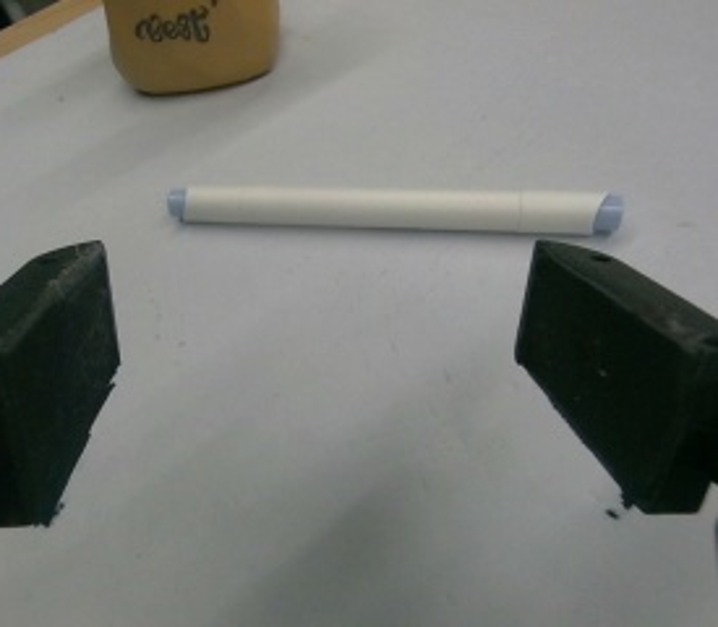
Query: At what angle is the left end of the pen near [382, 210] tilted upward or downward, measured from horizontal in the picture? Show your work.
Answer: Ends: left [168, 205]; right [622, 216]
Result: upward by 1 degree
